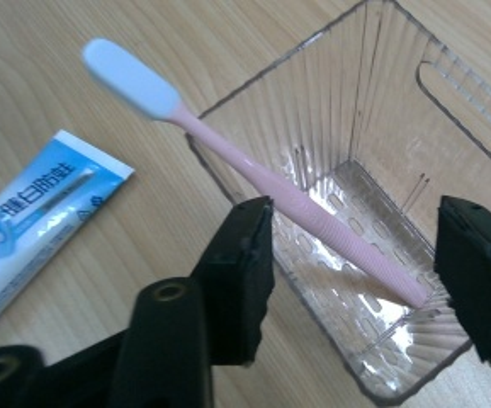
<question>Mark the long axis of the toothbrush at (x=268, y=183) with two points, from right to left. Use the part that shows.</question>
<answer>(x=423, y=302) and (x=87, y=44)</answer>
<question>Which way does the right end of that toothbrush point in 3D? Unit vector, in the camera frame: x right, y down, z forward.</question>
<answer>x=0.76, y=0.54, z=0.36</answer>
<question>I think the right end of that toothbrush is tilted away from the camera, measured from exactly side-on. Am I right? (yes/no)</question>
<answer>yes</answer>
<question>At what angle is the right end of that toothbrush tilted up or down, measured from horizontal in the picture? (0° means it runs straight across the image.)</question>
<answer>37° down</answer>
